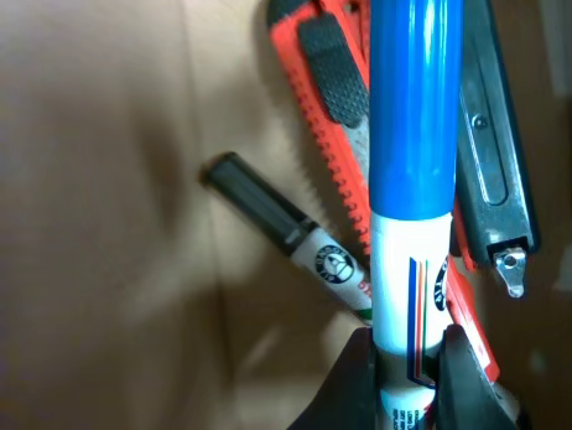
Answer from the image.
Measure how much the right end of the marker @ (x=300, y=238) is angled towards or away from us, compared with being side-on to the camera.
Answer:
towards us by 8 deg
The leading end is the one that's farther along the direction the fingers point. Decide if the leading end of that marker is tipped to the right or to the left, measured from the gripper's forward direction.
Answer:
to the left
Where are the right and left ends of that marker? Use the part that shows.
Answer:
(x=381, y=311) and (x=214, y=161)
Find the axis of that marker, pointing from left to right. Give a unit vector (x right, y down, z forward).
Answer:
[0.72, 0.67, -0.19]
